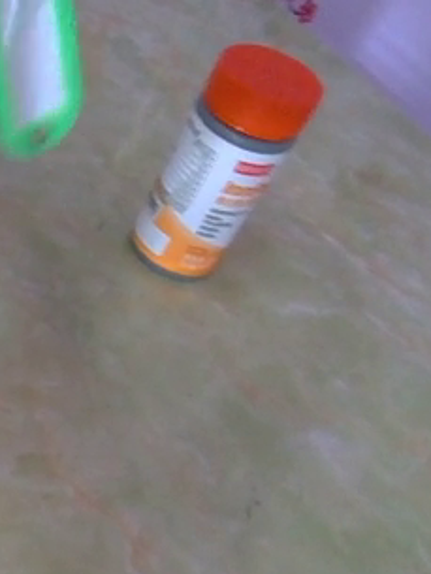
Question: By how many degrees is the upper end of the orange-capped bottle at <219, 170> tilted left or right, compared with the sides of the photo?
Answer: right by 29 degrees

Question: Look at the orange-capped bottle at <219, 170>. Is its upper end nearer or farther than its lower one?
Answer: nearer

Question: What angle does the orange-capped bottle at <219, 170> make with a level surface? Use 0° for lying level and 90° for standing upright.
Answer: 87 degrees

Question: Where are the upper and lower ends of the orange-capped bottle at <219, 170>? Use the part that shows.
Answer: <284, 53> and <161, 272>

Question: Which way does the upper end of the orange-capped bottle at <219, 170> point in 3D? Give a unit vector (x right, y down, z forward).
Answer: (0.44, -0.73, -0.52)

